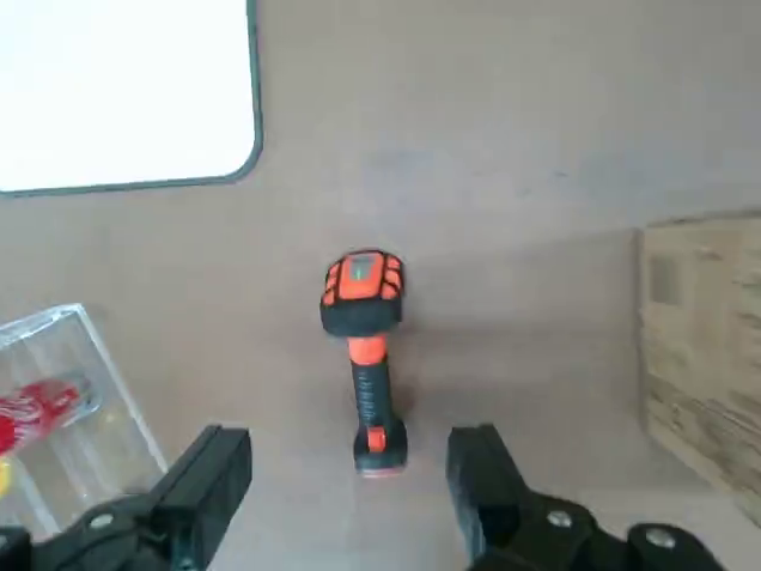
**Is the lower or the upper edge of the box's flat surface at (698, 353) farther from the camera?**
Lower

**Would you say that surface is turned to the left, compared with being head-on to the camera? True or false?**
True

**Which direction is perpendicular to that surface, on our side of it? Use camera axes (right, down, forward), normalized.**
x=-0.99, y=0.07, z=0.10

